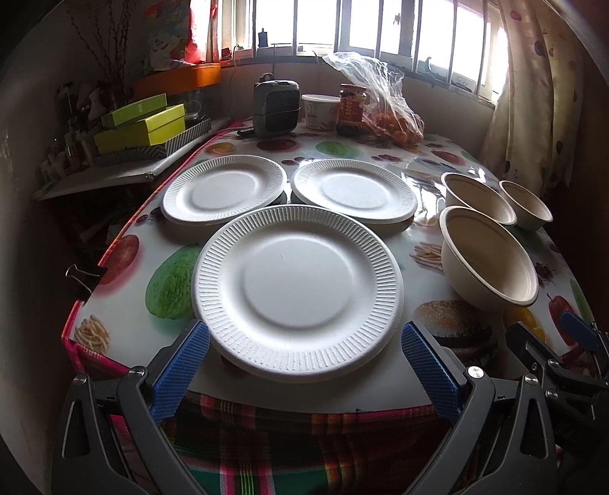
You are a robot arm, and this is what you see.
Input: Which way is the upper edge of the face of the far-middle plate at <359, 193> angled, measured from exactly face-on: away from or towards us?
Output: away from us
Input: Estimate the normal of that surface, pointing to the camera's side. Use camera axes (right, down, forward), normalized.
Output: x=0.04, y=-0.72, z=-0.69
